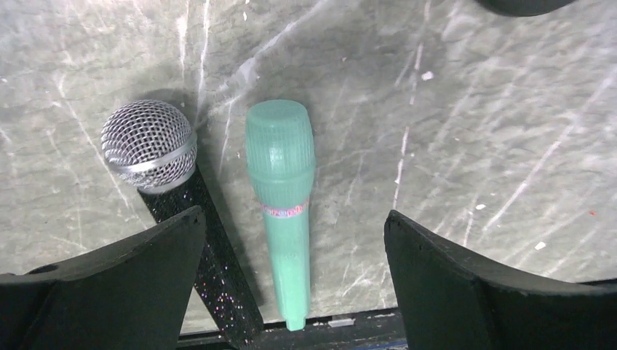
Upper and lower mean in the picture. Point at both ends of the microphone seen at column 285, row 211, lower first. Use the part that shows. column 293, row 330 and column 279, row 99
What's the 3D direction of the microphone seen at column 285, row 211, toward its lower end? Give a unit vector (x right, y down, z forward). [0.00, 0.81, 0.59]
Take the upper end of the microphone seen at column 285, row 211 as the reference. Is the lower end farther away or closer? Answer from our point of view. farther away
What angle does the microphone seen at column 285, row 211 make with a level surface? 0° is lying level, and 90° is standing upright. 4 deg
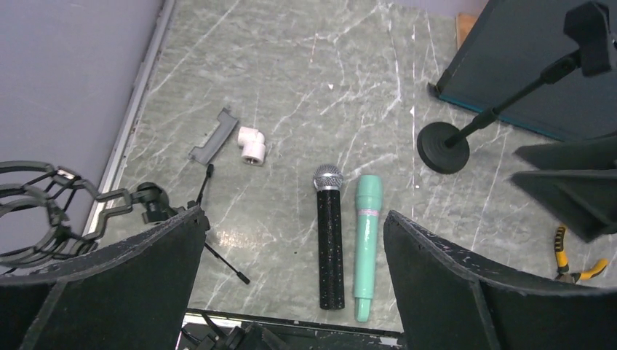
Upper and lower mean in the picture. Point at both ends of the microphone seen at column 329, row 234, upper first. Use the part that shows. column 328, row 164 and column 331, row 309
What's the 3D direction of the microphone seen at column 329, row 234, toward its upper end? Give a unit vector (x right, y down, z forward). [0.00, -0.97, 0.26]
